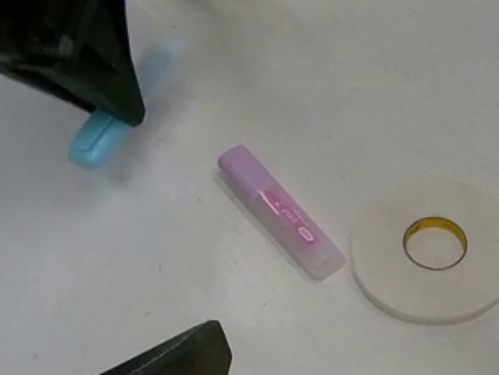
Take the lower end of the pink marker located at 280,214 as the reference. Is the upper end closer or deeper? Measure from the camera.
Deeper
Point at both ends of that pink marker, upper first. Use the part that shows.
225,151 and 333,274
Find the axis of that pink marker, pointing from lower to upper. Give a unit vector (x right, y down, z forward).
(-0.54, -0.64, 0.55)
